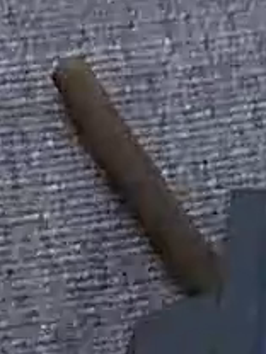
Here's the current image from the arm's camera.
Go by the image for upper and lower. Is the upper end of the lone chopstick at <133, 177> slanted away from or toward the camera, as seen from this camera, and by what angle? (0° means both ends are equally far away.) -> 9° away from the camera
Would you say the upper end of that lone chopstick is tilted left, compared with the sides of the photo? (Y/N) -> Y
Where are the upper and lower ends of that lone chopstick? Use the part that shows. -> <56, 62> and <212, 290>
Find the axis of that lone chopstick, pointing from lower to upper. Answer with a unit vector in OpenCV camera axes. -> (-0.55, -0.82, 0.15)
